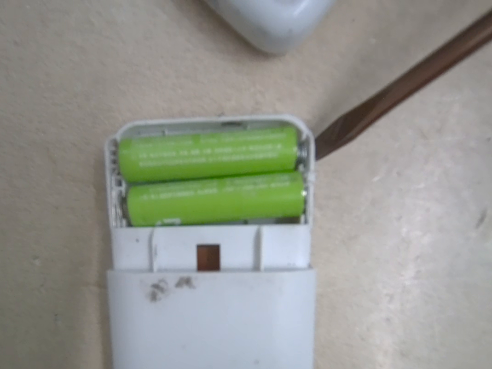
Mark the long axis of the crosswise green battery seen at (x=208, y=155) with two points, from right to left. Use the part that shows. (x=298, y=147) and (x=119, y=164)
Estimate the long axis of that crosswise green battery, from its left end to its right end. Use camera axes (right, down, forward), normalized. (1.00, -0.07, 0.04)
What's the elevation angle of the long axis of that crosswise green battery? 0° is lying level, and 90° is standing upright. 1 deg
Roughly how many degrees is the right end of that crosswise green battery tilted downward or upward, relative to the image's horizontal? Upward by 5 deg
